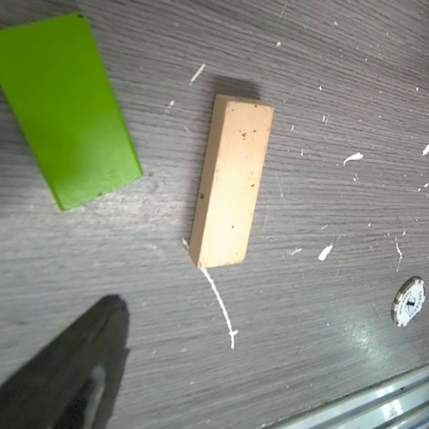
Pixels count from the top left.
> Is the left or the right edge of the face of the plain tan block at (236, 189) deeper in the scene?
The right edge
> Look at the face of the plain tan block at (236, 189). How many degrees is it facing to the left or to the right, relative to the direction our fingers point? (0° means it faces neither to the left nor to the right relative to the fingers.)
31° to the right
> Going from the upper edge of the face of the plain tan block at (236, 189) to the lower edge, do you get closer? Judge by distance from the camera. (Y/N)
N
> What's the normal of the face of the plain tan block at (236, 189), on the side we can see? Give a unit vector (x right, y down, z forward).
(0.35, 0.45, -0.82)
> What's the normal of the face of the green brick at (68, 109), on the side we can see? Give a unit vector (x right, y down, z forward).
(0.38, 0.45, -0.81)
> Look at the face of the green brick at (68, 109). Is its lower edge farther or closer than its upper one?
Farther
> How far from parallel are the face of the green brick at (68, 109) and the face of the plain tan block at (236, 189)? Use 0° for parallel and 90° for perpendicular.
2°
